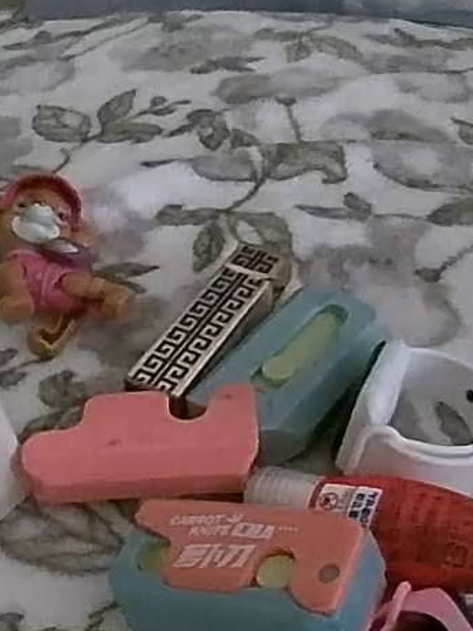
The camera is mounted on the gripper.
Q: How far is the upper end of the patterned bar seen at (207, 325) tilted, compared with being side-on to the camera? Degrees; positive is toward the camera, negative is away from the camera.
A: -38
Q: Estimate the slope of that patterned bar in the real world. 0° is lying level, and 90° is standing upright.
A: 1°.
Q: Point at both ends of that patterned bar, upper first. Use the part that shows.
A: (272, 250) and (144, 400)
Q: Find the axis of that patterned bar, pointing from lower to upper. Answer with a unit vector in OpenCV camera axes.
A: (0.49, -0.60, 0.64)
